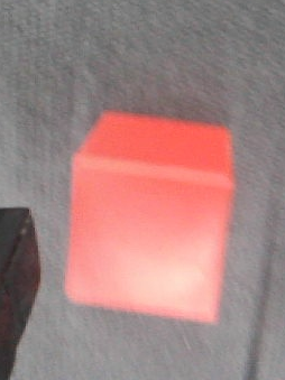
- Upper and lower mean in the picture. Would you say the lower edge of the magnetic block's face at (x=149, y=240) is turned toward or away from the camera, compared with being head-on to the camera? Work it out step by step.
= Normal (right, down, forward): (-0.13, 0.34, -0.93)
Result: away from the camera
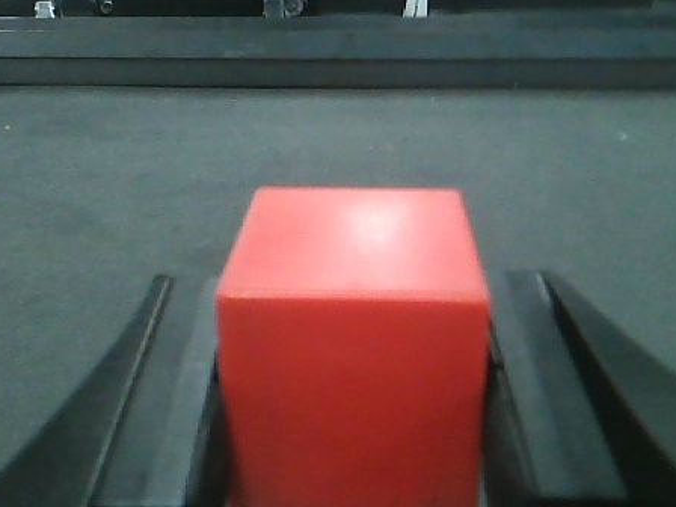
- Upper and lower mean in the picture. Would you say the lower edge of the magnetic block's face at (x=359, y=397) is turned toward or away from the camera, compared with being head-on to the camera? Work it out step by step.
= Normal (right, down, forward): (0.03, 0.50, -0.87)
Result: away from the camera
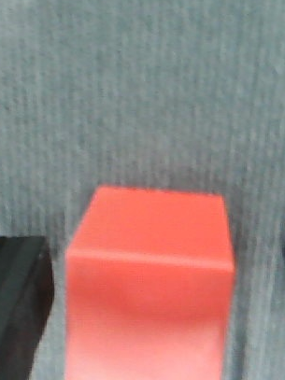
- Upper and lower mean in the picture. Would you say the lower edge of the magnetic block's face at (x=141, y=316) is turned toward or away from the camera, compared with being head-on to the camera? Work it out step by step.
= Normal (right, down, forward): (-0.12, 0.39, -0.92)
Result: away from the camera
